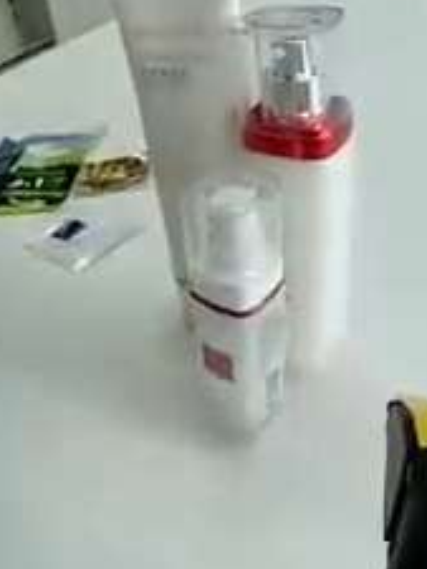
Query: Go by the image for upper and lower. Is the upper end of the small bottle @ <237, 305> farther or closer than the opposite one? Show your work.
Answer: Ends: upper <226, 177>; lower <243, 434>
Axis, lower to upper (right, down, forward): [-0.09, -0.83, -0.55]
Result: Closer.
